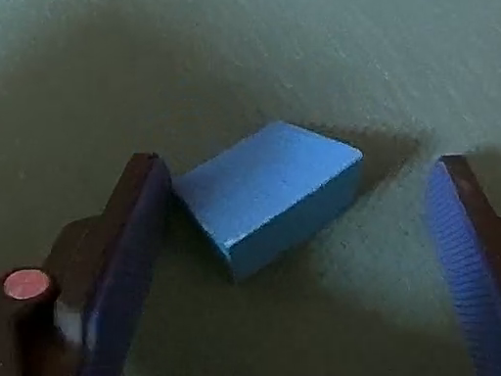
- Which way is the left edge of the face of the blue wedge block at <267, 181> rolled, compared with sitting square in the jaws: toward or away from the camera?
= away
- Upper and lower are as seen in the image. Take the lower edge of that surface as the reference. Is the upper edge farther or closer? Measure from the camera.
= farther
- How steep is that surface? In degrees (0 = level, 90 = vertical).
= 17 deg
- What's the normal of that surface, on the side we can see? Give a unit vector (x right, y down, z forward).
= (-0.21, -0.59, -0.78)
